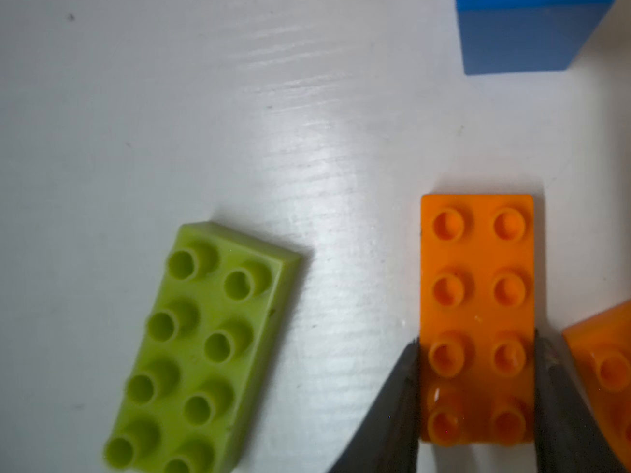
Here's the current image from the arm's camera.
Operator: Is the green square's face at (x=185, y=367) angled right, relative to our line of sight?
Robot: No
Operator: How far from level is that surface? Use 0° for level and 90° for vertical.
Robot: 1°
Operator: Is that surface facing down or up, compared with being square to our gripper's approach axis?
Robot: Up
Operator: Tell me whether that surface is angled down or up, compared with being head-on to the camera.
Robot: Down
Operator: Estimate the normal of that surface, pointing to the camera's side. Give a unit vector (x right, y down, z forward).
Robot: [-0.42, 0.14, -0.90]
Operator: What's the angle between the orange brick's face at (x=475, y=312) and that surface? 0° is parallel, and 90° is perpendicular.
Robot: 3°
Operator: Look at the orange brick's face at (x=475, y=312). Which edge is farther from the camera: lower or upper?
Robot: The lower edge
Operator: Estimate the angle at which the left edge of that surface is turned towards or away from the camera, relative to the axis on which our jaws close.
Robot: Towards the camera by 1°
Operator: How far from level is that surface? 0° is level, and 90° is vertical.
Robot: 3°
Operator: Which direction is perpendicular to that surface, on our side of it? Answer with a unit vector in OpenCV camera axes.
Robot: [-0.41, 0.08, -0.91]
